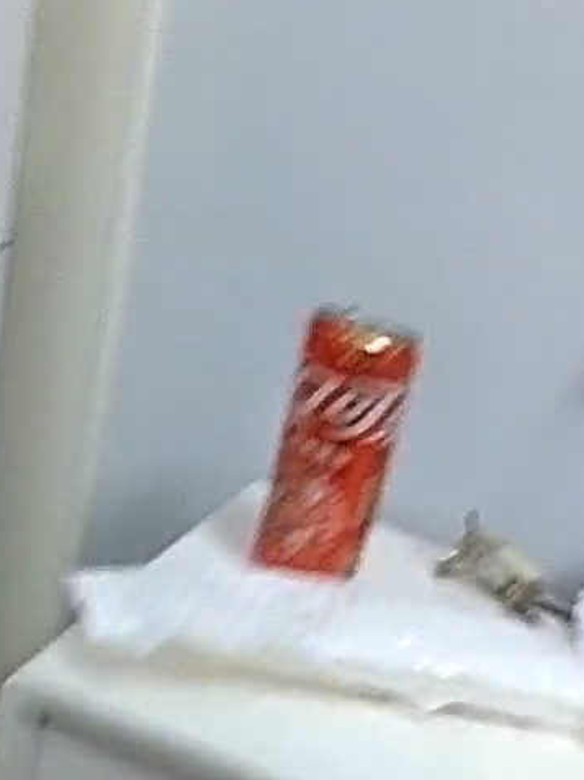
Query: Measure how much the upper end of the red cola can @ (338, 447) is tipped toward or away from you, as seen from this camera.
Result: 13° toward
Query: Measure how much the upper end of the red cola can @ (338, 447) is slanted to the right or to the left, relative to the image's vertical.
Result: 15° right
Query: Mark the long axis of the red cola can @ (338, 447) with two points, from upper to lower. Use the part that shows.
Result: (370, 317) and (301, 579)
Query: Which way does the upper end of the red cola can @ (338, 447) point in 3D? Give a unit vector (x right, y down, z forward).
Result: (0.25, -0.95, -0.17)
